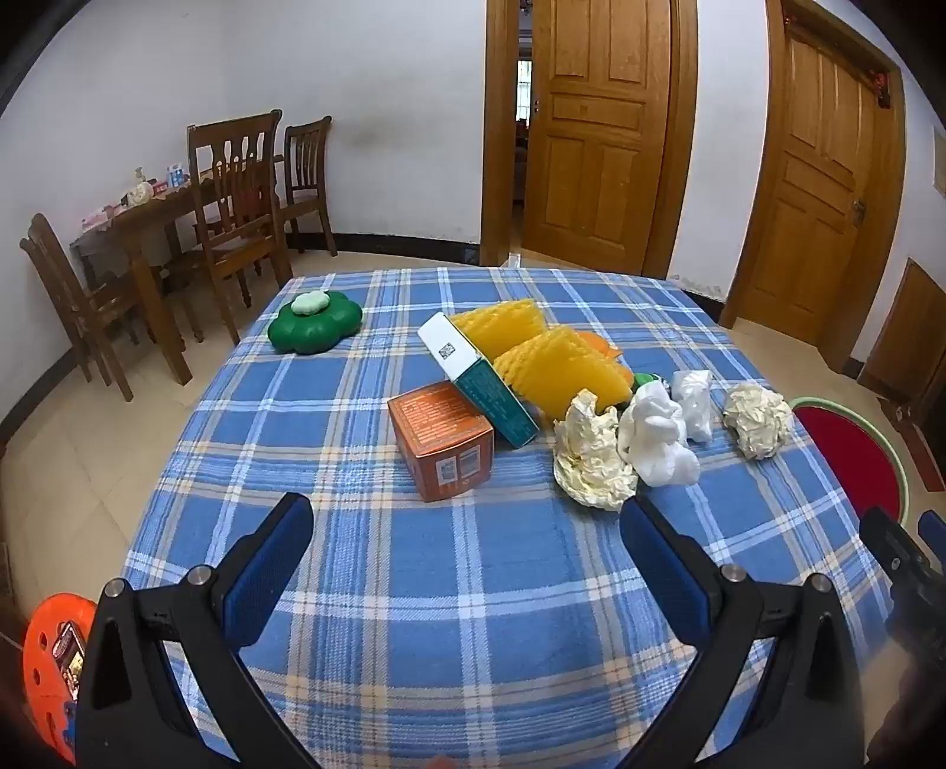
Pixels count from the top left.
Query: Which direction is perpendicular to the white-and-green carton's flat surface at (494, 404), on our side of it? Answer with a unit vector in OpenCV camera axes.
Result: (0.43, 0.61, -0.66)
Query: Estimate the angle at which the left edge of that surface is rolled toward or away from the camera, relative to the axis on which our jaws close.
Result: 25° toward the camera
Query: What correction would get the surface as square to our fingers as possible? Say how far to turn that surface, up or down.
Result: Turn it 28° up
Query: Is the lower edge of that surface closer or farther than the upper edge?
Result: Farther
